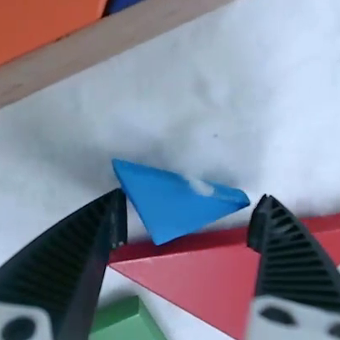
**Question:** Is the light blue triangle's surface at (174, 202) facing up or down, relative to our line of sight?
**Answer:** Down.

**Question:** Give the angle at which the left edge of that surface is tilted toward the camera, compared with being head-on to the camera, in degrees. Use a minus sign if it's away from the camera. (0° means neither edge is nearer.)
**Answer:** 12

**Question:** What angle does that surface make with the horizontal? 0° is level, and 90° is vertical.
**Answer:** 3 degrees.

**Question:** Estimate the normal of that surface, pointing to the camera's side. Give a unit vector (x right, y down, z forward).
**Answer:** (0.17, 0.42, -0.89)

